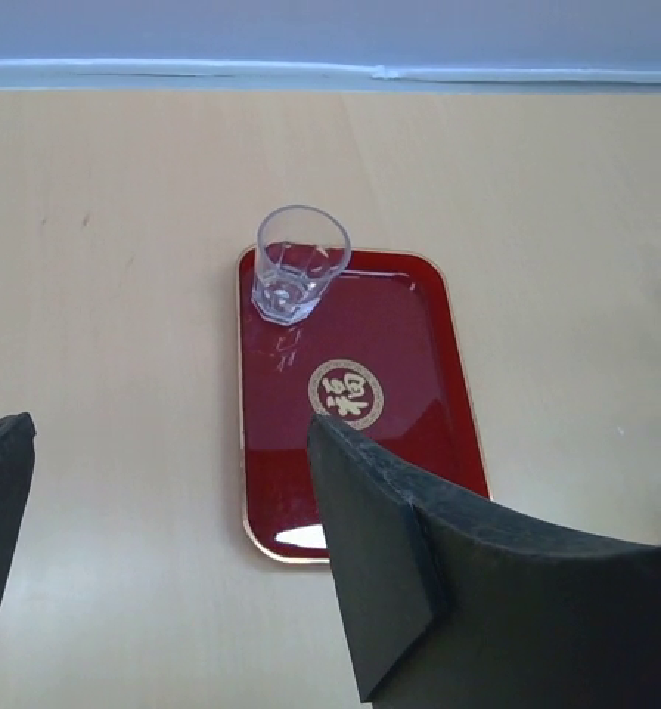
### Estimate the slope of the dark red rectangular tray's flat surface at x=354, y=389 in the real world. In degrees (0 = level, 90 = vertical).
0 degrees

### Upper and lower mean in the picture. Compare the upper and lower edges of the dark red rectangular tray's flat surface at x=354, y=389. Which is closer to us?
Lower

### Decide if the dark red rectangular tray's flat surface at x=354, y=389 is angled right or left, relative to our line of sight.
Right

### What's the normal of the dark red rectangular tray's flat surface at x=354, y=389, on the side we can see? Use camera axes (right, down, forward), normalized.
x=0.29, y=-0.45, z=-0.84

